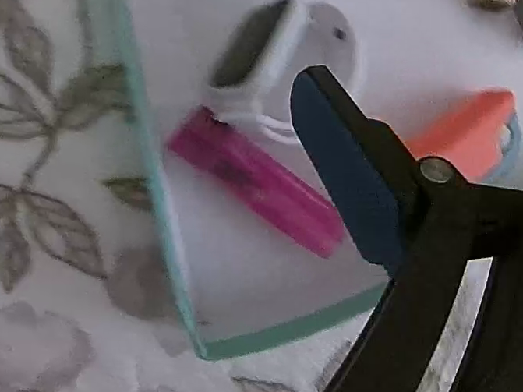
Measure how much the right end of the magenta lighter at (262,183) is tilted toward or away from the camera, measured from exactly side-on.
19 deg away

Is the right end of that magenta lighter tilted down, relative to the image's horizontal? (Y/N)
Y

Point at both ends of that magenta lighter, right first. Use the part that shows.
(341,242) and (185,120)

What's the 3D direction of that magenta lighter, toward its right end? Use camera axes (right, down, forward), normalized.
[0.73, 0.60, 0.32]

